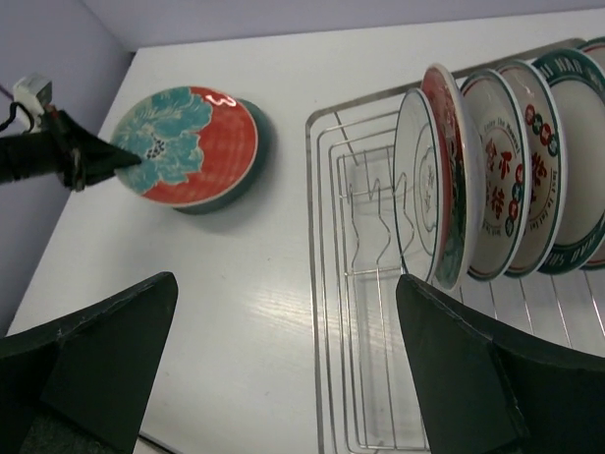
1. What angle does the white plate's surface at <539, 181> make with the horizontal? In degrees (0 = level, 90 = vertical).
74 degrees.
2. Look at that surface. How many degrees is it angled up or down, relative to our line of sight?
6 degrees down.
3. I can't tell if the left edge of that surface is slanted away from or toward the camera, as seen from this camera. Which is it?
Away.
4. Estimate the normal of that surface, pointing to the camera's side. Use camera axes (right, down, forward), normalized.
(-0.99, 0.07, 0.07)
